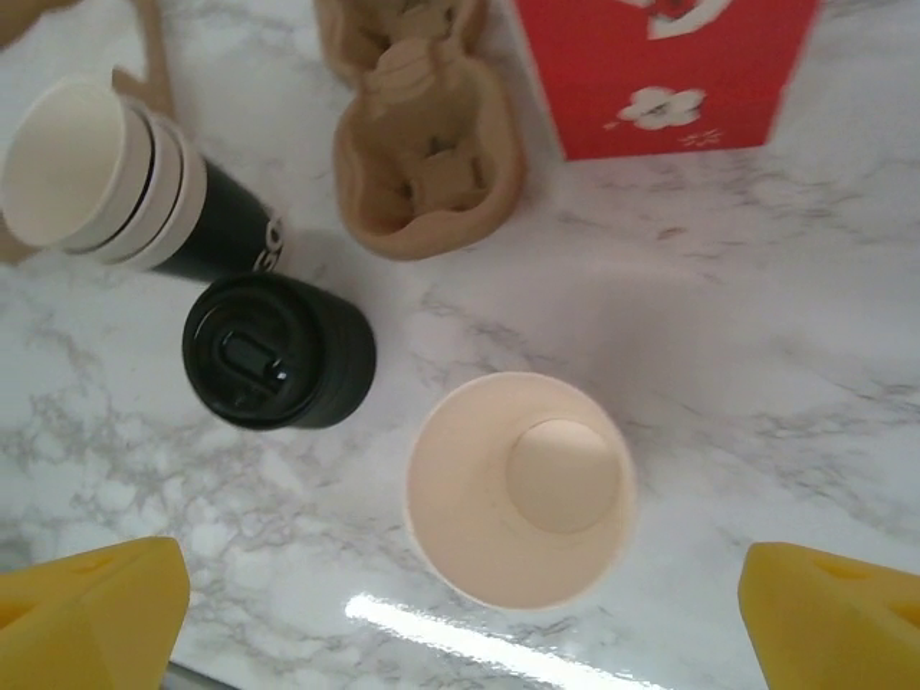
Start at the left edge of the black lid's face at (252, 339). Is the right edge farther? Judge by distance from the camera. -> No
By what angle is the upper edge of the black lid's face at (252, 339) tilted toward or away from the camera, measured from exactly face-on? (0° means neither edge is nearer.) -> 2 degrees away
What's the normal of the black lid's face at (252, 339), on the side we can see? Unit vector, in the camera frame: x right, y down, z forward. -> [-0.16, -0.03, -0.99]
